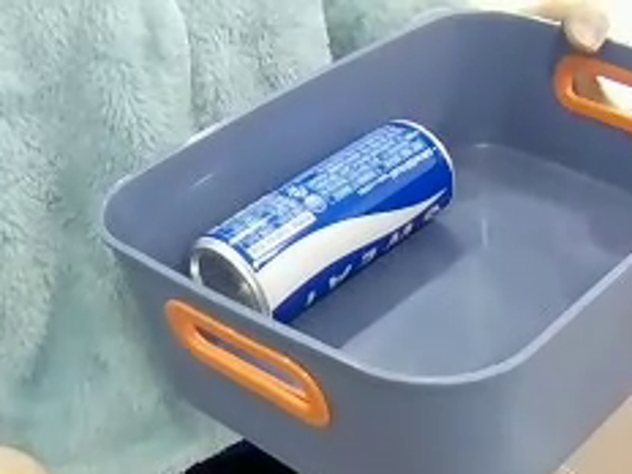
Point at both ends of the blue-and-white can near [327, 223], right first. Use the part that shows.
[446, 150] and [210, 300]
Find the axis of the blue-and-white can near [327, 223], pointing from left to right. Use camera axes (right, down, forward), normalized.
[0.70, -0.47, 0.54]
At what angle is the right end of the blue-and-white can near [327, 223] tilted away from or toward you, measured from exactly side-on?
34° away
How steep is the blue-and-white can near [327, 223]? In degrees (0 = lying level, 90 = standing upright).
2°
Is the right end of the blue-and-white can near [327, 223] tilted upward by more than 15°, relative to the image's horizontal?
yes
